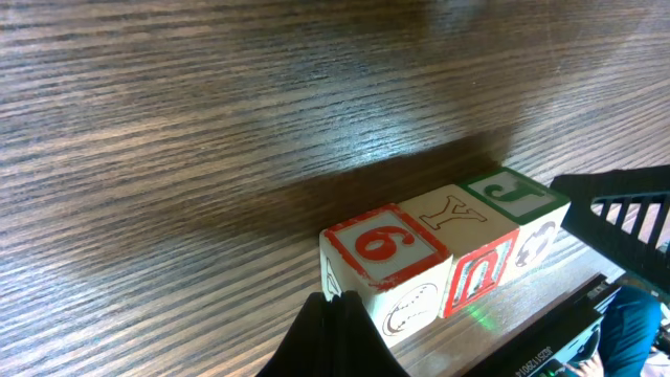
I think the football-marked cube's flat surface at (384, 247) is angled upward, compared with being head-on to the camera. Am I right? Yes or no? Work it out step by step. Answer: Normal (right, down, forward): x=-0.02, y=-0.81, z=-0.59
Result: Yes
